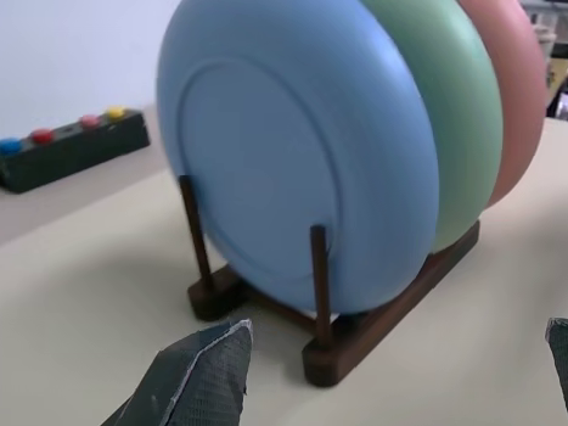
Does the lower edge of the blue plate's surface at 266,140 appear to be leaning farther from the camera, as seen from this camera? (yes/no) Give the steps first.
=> Normal (right, down, forward): x=-0.63, y=0.42, z=-0.65
Result: Yes
